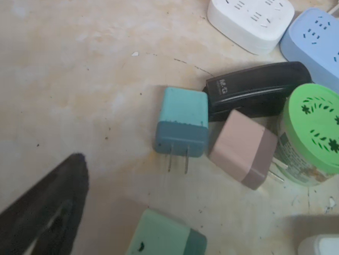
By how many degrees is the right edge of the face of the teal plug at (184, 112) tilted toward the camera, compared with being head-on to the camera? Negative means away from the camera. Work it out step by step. Normal (right, down, forward): [0.08, -0.45, -0.89]
Result: -8
